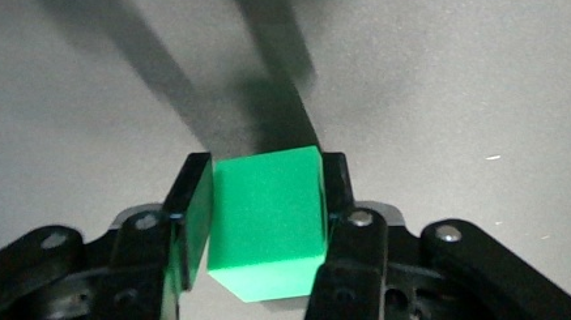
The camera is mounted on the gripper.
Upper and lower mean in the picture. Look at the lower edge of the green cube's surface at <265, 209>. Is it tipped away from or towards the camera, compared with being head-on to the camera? Towards.
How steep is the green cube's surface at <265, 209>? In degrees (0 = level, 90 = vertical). 89 deg.
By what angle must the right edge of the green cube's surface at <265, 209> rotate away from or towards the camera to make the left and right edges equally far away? Turn it away from the camera by 12 deg.
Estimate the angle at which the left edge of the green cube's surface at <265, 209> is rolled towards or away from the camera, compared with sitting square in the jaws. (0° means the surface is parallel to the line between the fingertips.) Away by 7 deg.
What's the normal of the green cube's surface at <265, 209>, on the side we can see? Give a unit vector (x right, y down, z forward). x=-0.17, y=-0.48, z=-0.86
